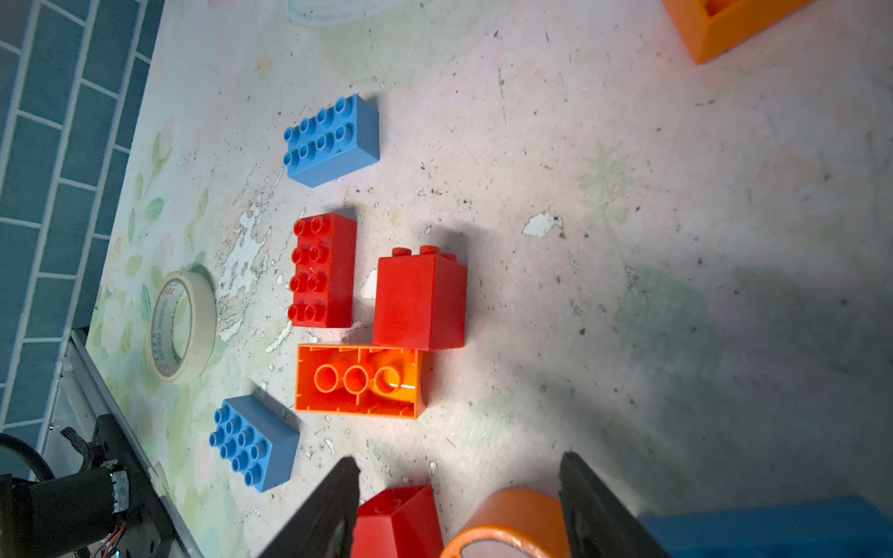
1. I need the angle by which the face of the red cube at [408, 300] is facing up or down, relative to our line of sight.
Up by 5°.
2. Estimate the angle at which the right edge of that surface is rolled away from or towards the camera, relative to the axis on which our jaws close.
Towards by 28°.
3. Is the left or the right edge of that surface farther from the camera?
Left.
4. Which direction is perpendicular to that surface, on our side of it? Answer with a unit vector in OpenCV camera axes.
[-0.48, -0.13, -0.87]
